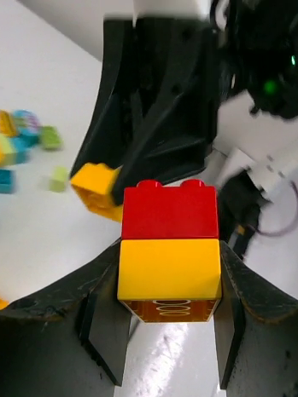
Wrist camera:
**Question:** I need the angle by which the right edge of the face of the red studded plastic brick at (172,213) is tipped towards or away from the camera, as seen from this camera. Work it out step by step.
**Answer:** Normal (right, down, forward): (-0.11, -0.50, -0.86)
Result: Towards the camera by 3°.

